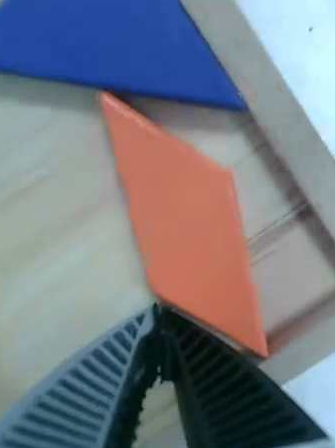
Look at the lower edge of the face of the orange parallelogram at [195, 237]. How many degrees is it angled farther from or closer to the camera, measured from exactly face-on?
19° farther from the camera
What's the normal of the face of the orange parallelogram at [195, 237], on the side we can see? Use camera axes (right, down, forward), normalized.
x=-0.04, y=0.29, z=-0.96
